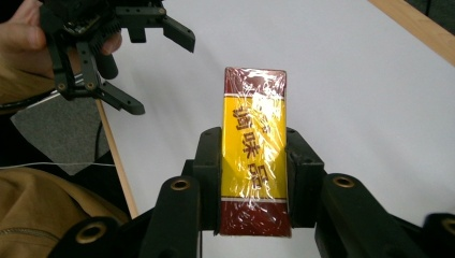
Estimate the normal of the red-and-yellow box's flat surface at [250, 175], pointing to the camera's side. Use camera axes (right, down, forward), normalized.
[0.01, -0.27, -0.96]
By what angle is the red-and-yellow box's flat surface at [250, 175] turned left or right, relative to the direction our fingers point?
0 degrees
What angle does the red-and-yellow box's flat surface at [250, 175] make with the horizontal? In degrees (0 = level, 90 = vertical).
11 degrees
